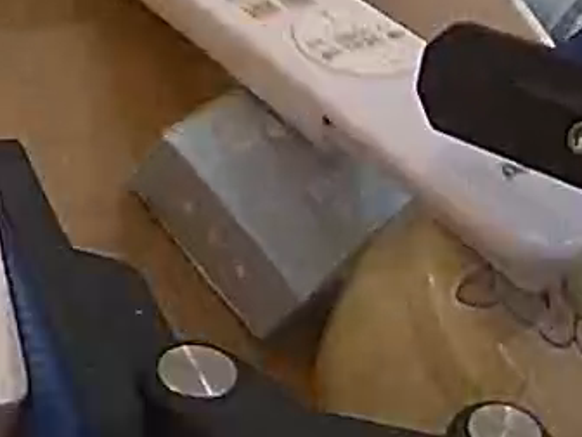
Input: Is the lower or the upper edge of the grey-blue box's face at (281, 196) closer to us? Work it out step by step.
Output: Normal (right, down, forward): x=0.43, y=-0.47, z=-0.77
Result: the lower edge
